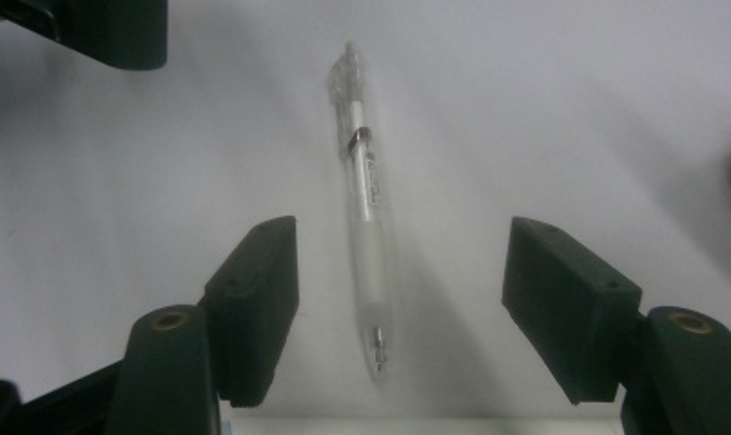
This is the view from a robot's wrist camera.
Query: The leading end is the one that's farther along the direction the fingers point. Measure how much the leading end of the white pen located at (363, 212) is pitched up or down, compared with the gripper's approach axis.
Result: Up by 51 degrees.
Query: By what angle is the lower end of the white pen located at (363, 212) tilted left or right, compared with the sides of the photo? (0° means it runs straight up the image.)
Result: Right by 7 degrees.
